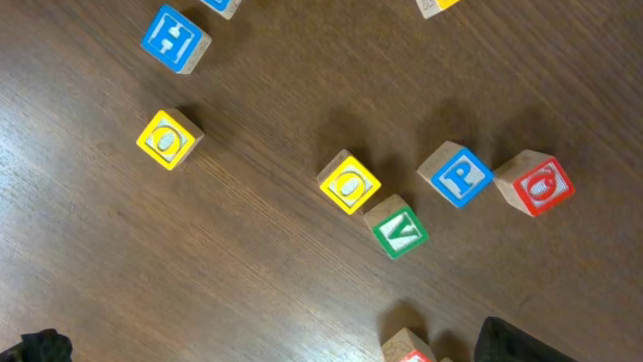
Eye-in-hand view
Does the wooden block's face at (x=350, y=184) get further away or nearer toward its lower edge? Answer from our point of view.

Further away

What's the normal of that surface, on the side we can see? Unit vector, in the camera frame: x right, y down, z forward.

x=0.06, y=0.23, z=-0.97

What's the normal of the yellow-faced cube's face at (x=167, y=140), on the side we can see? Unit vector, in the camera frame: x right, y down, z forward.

x=0.05, y=0.22, z=-0.97

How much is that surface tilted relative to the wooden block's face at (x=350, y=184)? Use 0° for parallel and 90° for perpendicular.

1°

